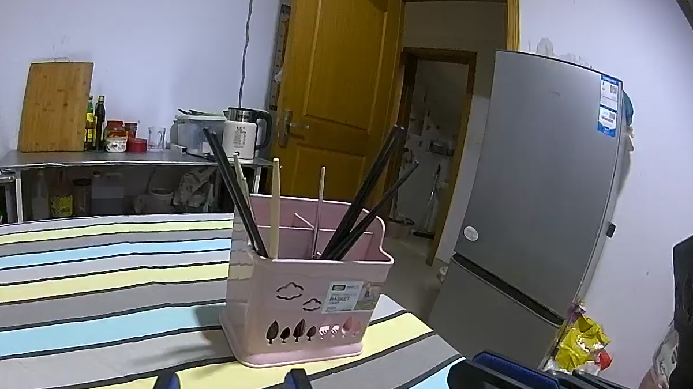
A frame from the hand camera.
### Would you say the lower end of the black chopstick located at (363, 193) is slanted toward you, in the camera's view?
nope

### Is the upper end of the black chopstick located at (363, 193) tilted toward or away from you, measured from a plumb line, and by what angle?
away from me by 1 degree

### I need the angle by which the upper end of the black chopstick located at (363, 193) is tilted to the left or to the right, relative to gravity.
to the right by 16 degrees

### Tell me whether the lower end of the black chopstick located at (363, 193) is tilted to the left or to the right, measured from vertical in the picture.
to the left

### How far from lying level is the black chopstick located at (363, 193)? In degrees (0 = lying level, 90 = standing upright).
74 degrees

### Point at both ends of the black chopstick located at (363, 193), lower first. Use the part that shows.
(325, 261) and (398, 125)

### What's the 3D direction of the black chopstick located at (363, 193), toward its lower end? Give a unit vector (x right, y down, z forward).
x=-0.48, y=0.86, z=0.17

